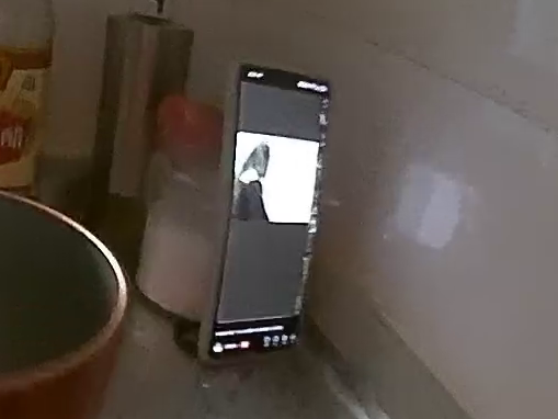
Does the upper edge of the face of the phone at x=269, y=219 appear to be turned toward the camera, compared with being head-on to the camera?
yes

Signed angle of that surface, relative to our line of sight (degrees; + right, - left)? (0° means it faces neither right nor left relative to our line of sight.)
43

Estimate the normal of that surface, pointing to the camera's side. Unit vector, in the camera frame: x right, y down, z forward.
x=0.67, y=0.23, z=-0.70

